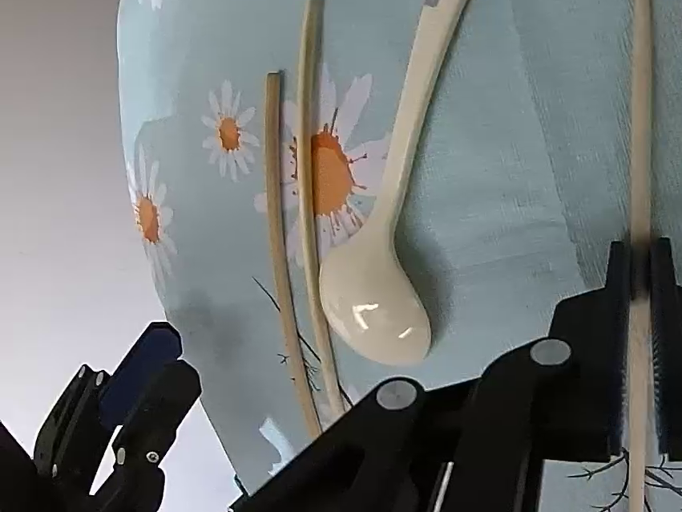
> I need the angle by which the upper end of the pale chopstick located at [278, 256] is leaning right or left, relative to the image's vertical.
6 deg left
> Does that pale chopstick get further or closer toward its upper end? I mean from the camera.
closer
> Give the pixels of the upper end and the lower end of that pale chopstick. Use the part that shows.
[274, 71] and [316, 438]
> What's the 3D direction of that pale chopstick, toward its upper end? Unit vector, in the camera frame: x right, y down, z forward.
(-0.05, -0.95, -0.30)
